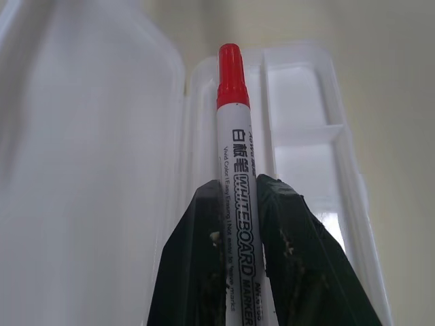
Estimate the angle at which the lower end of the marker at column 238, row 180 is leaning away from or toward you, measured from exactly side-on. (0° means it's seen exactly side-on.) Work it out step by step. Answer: Ends: lower column 249, row 325; upper column 227, row 44
Axis, upper to lower (right, down, forward): (0.04, 0.91, -0.41)
Result: Toward me by 26°
